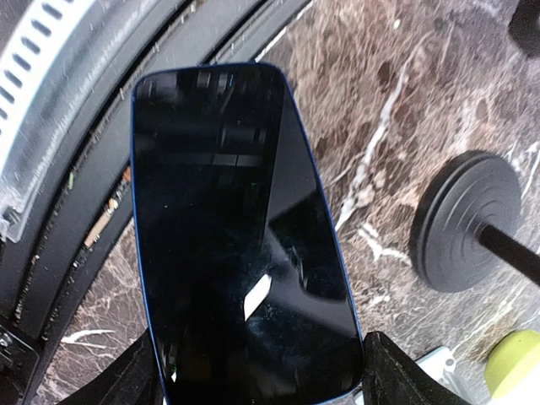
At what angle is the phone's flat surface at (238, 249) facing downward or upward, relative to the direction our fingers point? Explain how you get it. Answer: Normal (right, down, forward): x=0.15, y=-0.34, z=-0.93
Fingers: x=-0.02, y=-0.43, z=0.90
Result: 45 degrees up
